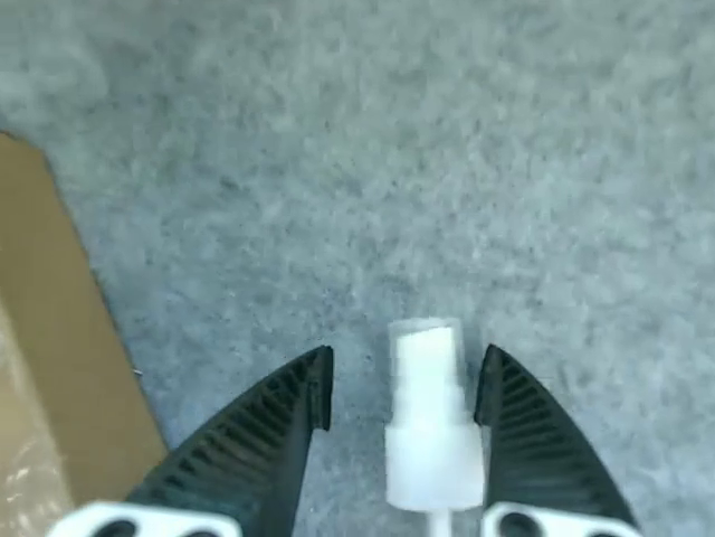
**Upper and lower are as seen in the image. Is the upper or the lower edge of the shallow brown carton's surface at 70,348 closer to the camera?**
the lower edge

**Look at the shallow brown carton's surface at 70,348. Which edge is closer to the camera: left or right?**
the left edge

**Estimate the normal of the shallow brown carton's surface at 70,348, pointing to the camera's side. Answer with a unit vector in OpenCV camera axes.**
(0.86, -0.51, -0.07)

